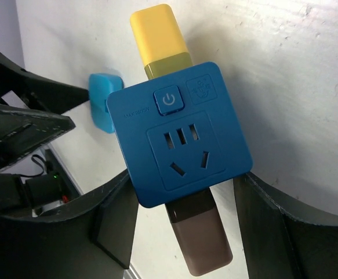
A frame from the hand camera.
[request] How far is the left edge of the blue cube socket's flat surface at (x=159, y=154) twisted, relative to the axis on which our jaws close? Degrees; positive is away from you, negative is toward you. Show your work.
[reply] Normal (right, down, forward): x=-0.04, y=-0.10, z=-0.99
Line between the fingertips: x=1.00, y=0.00, z=-0.09
Result: -3
